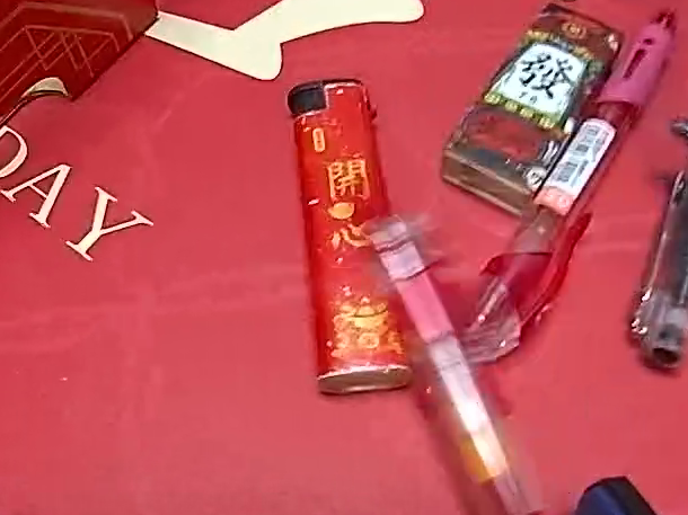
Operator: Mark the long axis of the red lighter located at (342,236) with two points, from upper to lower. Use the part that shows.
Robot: (326,78) and (355,394)
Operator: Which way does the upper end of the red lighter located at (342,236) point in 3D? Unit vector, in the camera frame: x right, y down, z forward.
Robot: [-0.08, -0.87, 0.48]
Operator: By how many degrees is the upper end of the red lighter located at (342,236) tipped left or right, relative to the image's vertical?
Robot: Left by 5°.
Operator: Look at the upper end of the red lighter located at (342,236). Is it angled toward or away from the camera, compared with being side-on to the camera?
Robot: Away.
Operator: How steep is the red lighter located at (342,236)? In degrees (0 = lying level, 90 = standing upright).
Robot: 1°.
